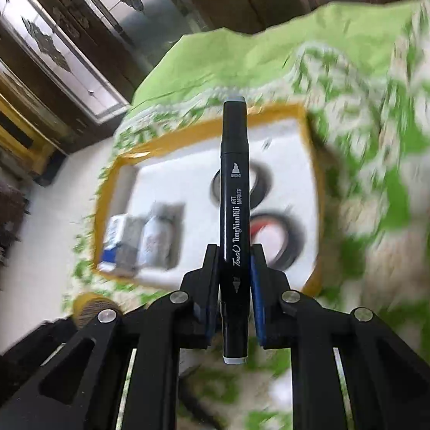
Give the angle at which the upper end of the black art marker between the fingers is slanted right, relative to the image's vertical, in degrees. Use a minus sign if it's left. 0
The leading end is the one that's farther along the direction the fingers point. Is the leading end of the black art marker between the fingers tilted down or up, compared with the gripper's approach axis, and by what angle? up by 62 degrees
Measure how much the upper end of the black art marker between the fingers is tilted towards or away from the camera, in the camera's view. away by 4 degrees
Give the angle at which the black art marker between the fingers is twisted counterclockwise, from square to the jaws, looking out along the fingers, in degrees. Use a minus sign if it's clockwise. 1
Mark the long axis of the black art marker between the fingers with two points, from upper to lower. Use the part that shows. <234, 97> and <235, 363>
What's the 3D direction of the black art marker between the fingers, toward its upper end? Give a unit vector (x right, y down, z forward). [0.01, -0.99, 0.11]
